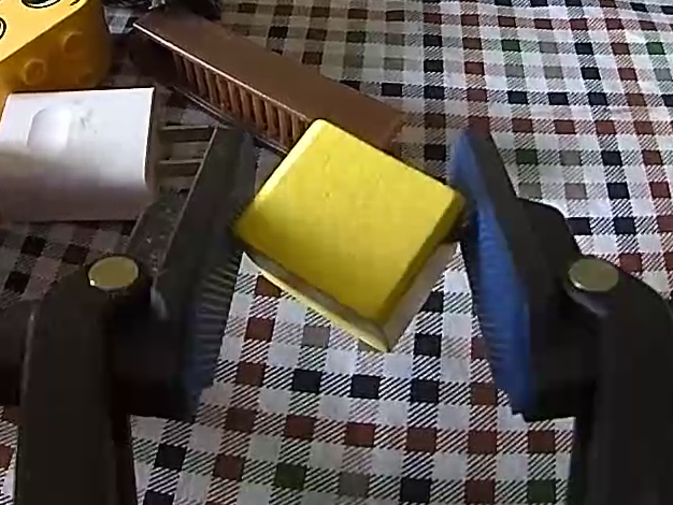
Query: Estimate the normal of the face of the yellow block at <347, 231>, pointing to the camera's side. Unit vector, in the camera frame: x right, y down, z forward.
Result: [-0.10, -0.25, -0.96]
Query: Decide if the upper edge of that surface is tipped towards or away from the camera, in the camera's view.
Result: Away from the camera
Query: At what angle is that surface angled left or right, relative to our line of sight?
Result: 5° left
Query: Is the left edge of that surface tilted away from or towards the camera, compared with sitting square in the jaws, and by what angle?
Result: 5° away from the camera
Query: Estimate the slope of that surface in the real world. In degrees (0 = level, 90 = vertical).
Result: 15°
